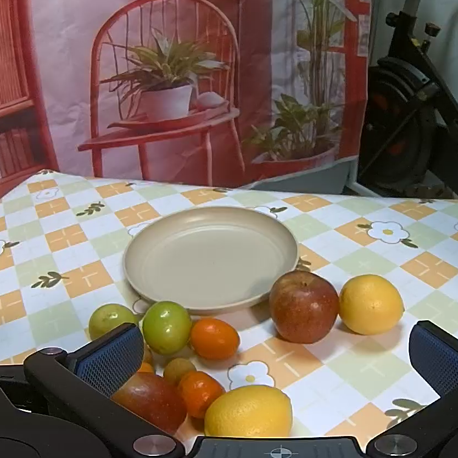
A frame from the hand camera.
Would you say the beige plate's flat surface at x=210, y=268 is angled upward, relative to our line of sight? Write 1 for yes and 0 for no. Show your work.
Normal (right, down, forward): (-0.05, -0.83, -0.55)
Result: 1
